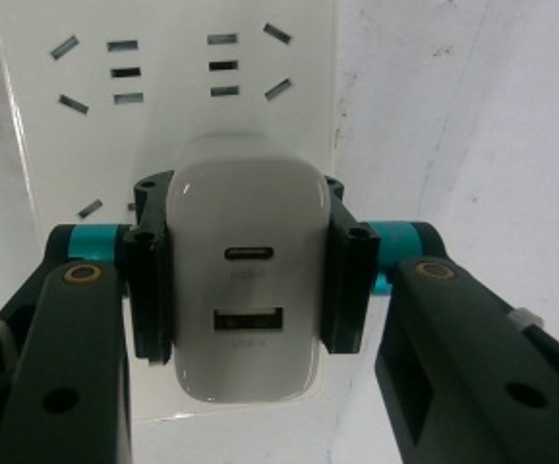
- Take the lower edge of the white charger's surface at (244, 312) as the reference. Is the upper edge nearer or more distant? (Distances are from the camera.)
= Nearer.
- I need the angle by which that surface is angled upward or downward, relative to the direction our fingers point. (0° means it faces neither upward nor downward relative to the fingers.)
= 1 degree downward.
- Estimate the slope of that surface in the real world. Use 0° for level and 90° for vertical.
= 7 degrees.
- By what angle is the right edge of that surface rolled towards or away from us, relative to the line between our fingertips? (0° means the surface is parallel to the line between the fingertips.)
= 2 degrees towards us.
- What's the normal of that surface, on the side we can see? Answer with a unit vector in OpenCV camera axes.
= (0.15, 0.32, -0.94)
